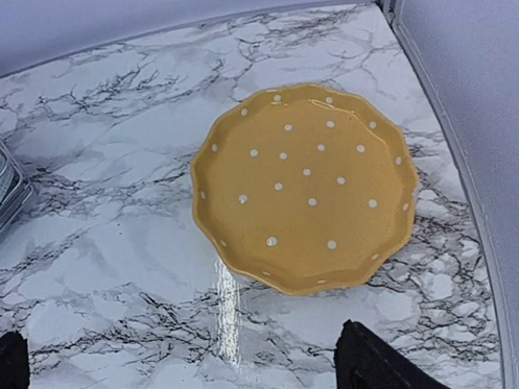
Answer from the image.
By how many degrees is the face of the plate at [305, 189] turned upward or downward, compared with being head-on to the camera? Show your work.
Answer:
Normal (right, down, forward): x=-0.07, y=-0.41, z=-0.91
Result: 25° up
